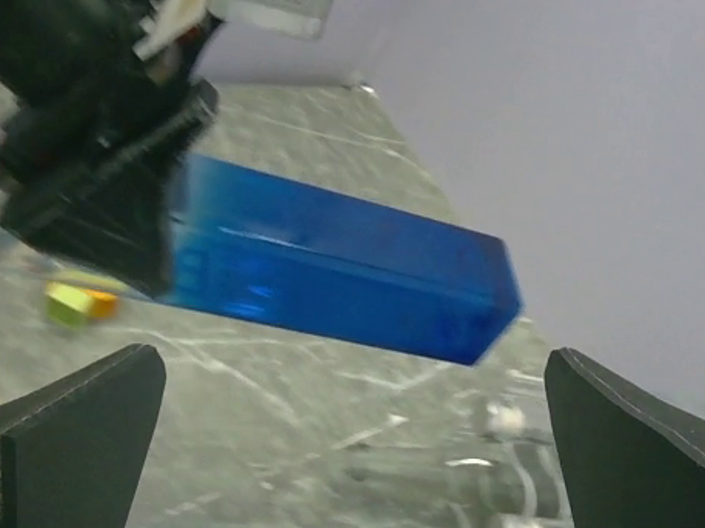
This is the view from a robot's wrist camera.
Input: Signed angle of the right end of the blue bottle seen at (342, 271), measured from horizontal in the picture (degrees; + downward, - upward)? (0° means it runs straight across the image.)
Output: 15
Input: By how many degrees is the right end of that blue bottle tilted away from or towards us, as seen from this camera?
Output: 17° away
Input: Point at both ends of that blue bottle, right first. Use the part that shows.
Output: (517, 317) and (161, 225)
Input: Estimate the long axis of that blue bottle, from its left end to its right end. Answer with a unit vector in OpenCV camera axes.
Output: (0.93, 0.25, 0.28)
